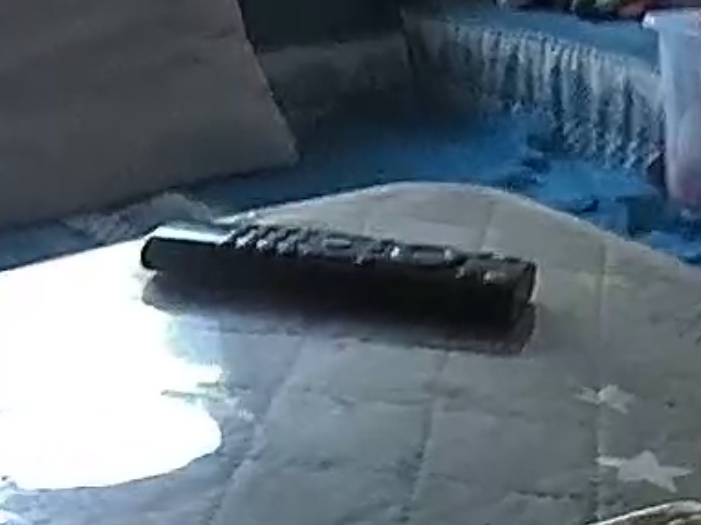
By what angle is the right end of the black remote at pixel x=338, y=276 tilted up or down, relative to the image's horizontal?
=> Down by 8°.
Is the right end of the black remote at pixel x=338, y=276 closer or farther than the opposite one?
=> Closer.
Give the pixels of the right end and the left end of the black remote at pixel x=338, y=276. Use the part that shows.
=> x=533, y=307 and x=141, y=250
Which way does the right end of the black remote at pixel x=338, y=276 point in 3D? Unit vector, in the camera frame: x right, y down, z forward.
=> [0.94, 0.13, -0.32]
